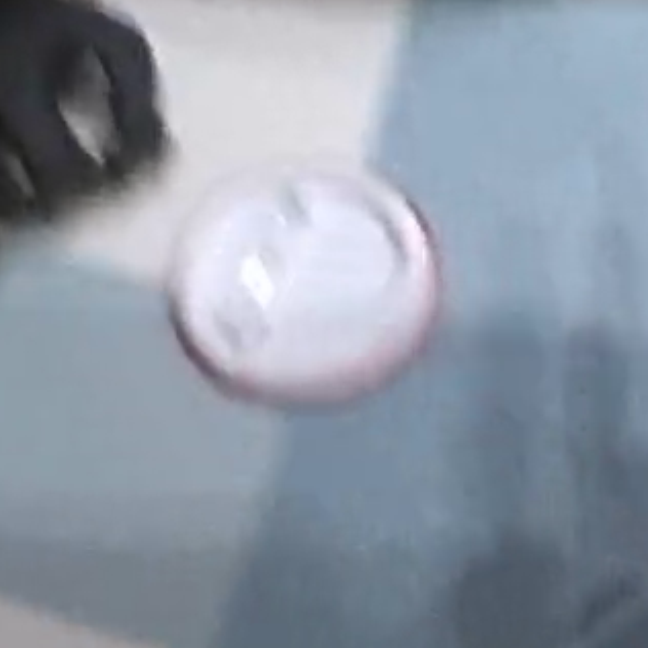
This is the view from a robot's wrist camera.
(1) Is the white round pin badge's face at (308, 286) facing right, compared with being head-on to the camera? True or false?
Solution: False
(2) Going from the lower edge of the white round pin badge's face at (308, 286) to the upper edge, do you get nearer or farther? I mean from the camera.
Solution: Farther
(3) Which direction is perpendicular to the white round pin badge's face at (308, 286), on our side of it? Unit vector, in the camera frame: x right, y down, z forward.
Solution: [-0.24, -0.36, -0.90]
